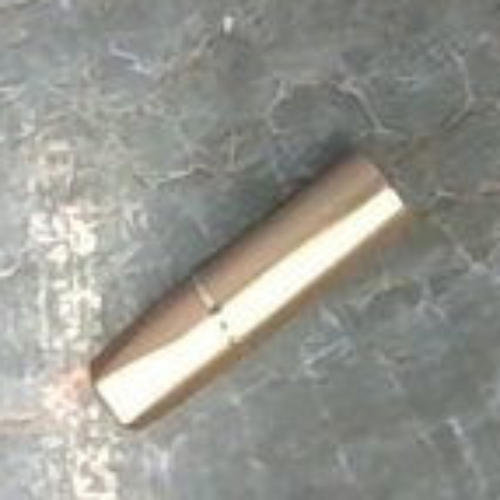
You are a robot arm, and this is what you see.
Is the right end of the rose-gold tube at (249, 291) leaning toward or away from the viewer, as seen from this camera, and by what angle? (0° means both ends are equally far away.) Toward the viewer by 6 degrees
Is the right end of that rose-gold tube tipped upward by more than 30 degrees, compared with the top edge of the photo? Yes
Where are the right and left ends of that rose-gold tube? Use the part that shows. (387, 182) and (105, 405)
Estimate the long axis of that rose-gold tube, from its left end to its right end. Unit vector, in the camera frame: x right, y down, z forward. [0.79, -0.60, -0.08]
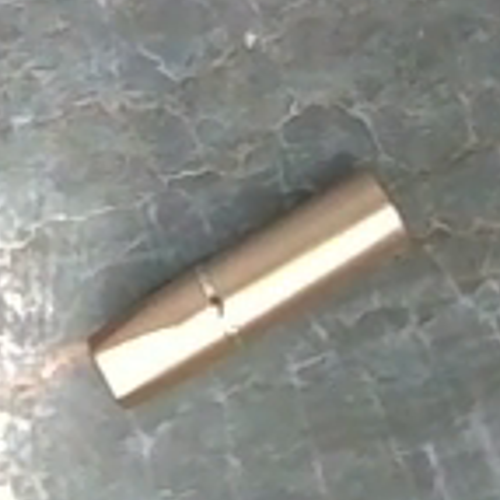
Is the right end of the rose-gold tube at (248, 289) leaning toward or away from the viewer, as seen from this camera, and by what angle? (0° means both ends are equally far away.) Toward the viewer by 1 degree
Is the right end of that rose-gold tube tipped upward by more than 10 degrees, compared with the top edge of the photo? Yes
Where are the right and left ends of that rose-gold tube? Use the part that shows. (392, 202) and (101, 377)
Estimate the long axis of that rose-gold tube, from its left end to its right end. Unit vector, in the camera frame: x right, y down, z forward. [0.86, -0.50, 0.00]
